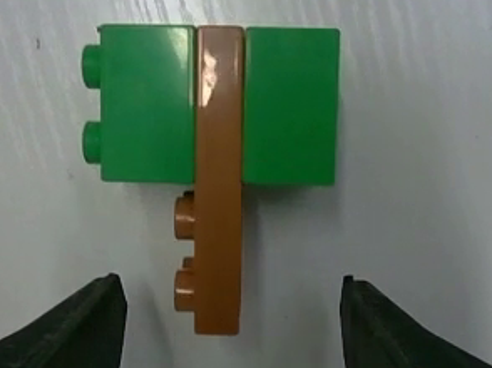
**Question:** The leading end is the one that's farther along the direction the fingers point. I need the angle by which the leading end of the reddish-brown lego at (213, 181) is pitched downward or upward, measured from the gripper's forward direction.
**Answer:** 46° up

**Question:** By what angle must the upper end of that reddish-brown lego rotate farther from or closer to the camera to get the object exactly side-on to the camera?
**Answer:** turn it 3° farther from the camera

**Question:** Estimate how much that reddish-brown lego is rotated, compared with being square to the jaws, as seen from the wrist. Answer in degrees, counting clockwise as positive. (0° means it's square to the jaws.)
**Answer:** 6

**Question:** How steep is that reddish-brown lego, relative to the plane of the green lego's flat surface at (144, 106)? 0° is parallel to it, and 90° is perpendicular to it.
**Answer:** 1°

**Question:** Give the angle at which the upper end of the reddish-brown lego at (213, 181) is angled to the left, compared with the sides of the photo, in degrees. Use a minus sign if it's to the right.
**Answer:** -3

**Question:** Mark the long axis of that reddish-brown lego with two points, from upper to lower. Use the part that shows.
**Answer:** (222, 26) and (205, 333)

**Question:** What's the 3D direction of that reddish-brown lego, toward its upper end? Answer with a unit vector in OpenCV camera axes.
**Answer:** [0.06, -1.00, -0.05]

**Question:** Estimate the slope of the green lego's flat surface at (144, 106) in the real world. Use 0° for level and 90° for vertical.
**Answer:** 2°

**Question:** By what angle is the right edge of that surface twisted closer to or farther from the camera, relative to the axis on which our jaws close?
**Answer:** 1° closer

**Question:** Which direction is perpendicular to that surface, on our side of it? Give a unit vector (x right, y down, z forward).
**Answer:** [-0.04, 0.07, -1.00]

